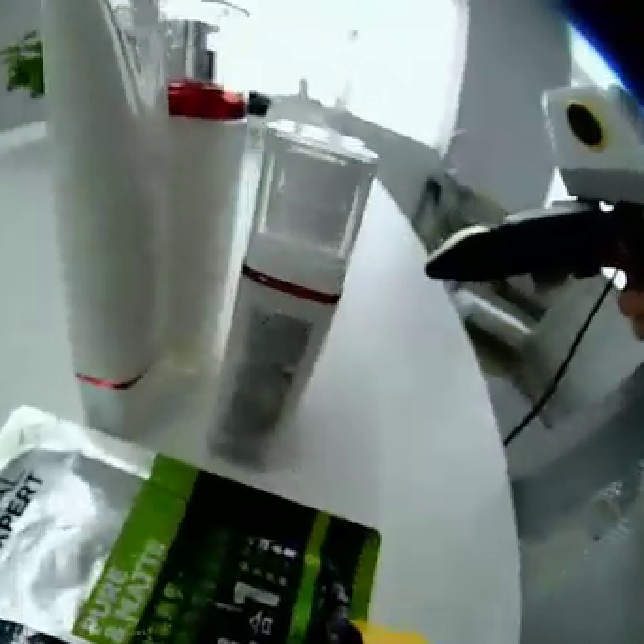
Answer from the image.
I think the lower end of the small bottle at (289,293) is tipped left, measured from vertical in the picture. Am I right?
yes

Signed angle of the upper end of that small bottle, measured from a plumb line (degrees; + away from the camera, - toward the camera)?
2

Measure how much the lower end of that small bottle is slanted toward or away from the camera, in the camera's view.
away from the camera by 31°

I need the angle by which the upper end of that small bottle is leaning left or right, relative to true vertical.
0°

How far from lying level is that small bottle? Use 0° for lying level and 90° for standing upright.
88°

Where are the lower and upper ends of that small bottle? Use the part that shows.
(237,459) and (324,128)

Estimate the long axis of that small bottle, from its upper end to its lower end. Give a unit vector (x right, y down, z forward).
[-0.32, 0.83, 0.46]

